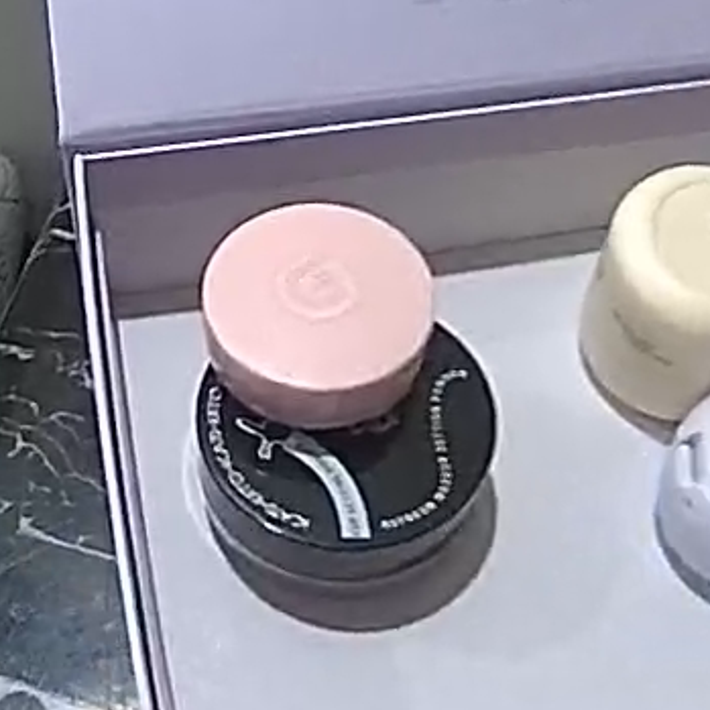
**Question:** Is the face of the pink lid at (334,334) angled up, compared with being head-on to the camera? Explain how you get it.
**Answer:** Normal (right, down, forward): (0.09, -0.53, -0.84)
Result: Yes.

